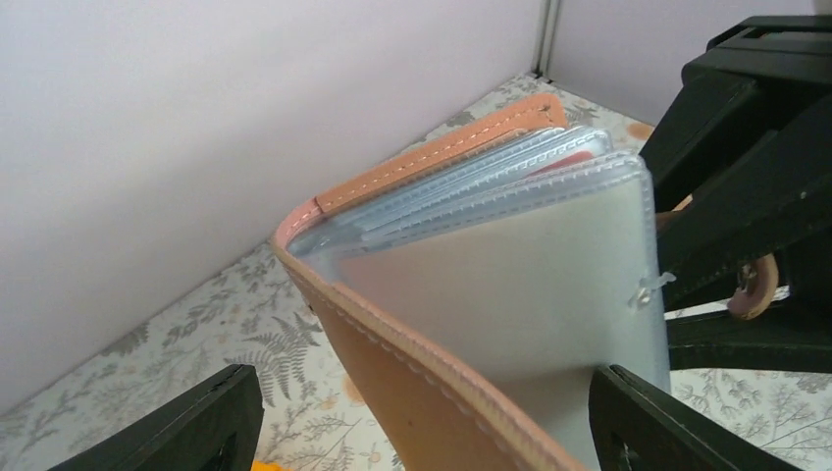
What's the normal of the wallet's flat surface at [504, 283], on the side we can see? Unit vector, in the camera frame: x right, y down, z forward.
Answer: x=-0.02, y=0.39, z=-0.92
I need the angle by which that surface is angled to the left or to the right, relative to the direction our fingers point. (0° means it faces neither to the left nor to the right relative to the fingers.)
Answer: 0 degrees
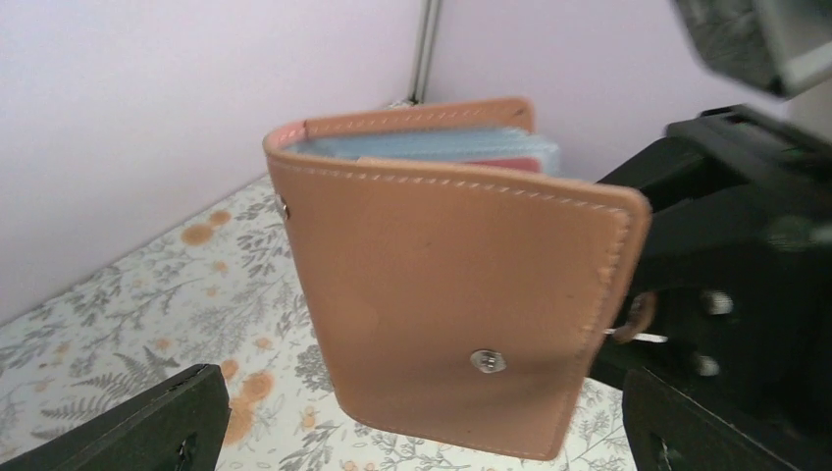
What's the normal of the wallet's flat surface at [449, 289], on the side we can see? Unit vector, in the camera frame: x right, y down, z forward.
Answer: x=-0.33, y=0.54, z=-0.78
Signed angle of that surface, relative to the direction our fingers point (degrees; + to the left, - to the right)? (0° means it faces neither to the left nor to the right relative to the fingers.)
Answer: 19
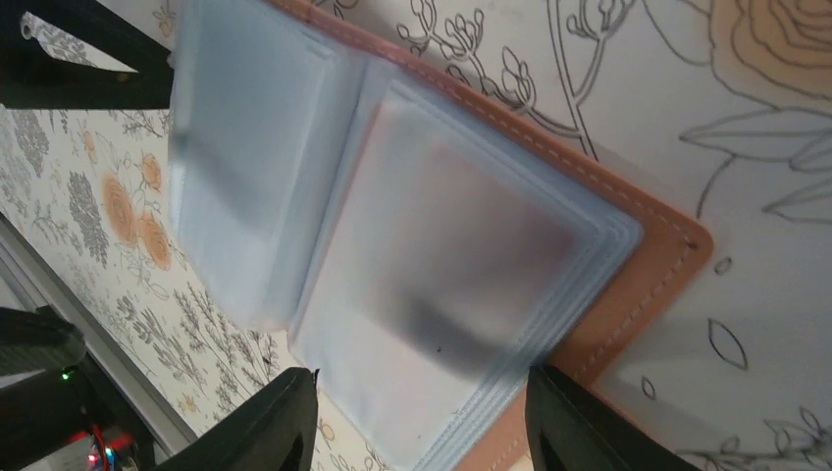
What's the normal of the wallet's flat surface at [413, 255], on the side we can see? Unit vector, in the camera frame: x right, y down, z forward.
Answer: x=-0.51, y=0.25, z=-0.82
